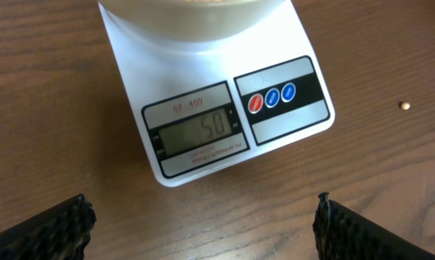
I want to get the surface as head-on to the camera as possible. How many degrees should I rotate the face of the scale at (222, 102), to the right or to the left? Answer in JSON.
{"turn": "left", "degrees": 12}
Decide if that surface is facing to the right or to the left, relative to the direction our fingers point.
right
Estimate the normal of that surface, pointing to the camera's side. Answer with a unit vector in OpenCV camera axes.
x=0.18, y=-0.04, z=-0.98
